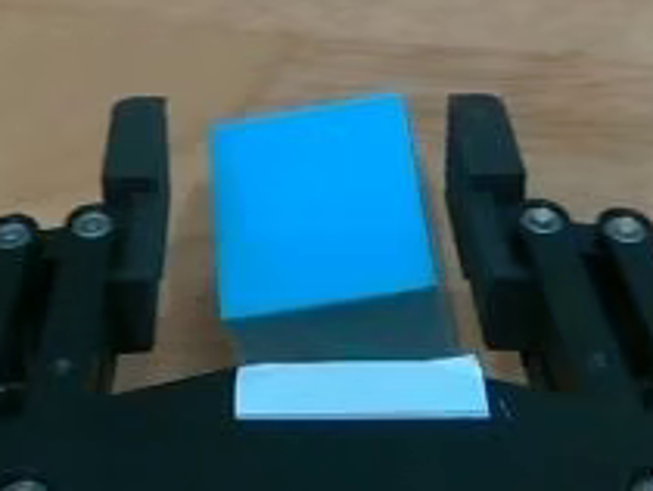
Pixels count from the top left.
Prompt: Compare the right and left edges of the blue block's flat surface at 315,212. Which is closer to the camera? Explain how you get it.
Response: Normal (right, down, forward): [-0.17, -0.40, -0.90]
Result: The right edge.

